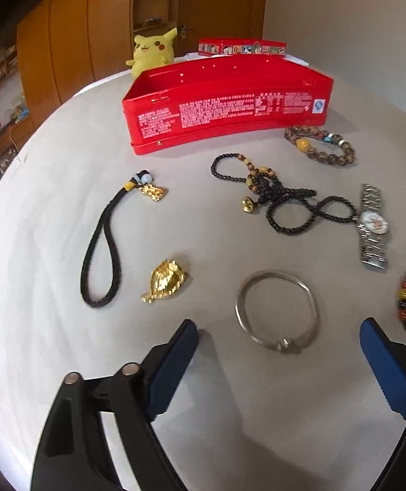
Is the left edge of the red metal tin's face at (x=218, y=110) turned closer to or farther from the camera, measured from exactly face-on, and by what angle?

closer by 12°

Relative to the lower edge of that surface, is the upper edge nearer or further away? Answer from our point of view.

nearer

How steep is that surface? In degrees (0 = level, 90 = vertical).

88°

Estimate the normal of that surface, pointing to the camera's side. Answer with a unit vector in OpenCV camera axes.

[0.21, 0.75, -0.63]

